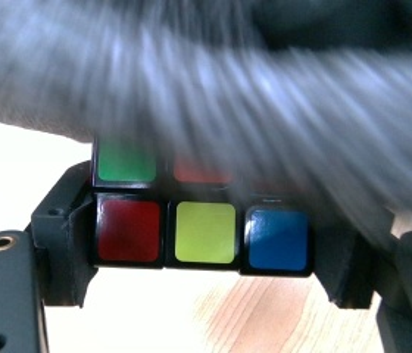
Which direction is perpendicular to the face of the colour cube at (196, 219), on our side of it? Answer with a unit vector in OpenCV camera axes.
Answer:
[0.08, 0.06, -1.00]
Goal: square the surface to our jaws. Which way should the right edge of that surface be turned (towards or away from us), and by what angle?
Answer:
turn it away from us by 3 deg
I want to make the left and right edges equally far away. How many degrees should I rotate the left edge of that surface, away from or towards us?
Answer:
turn it away from us by 3 deg
